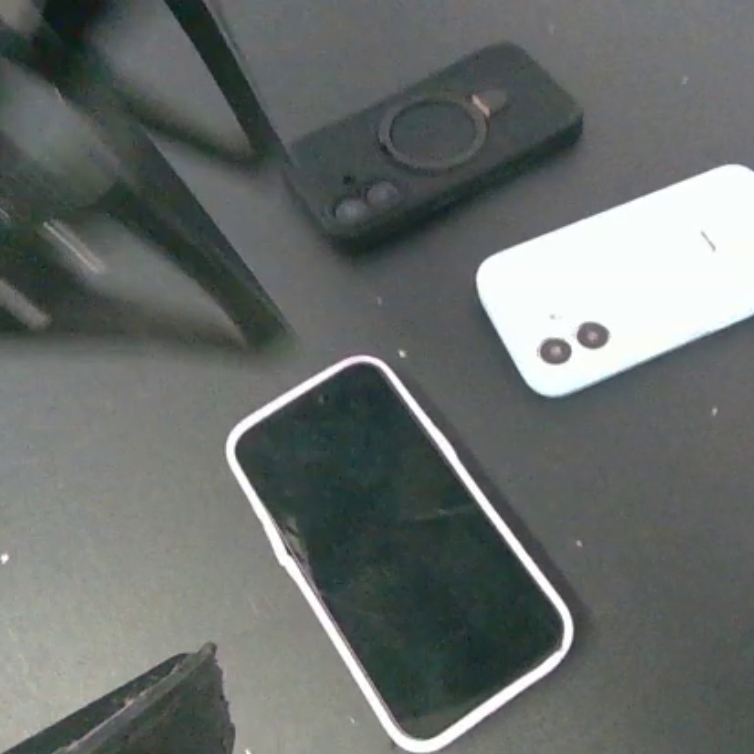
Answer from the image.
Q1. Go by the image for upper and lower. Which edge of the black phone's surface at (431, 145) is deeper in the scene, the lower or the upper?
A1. Upper

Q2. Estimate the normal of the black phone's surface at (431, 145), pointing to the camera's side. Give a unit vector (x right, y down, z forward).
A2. x=-0.18, y=-0.48, z=-0.86

